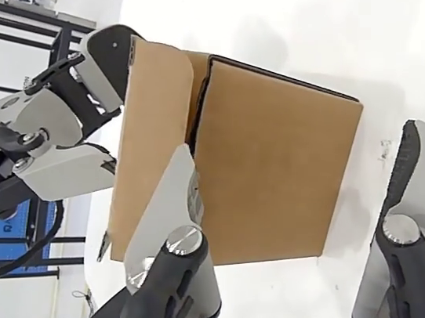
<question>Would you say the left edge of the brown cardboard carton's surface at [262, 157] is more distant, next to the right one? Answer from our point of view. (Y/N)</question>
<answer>N</answer>
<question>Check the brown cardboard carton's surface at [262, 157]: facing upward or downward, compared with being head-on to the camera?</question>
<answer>down</answer>
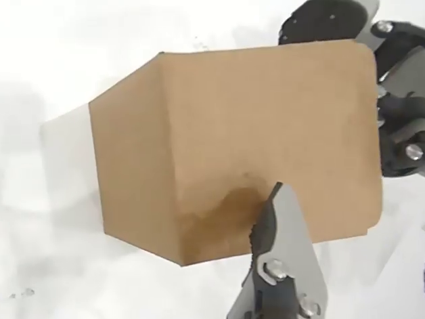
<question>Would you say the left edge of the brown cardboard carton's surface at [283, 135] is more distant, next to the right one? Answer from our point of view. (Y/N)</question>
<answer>N</answer>
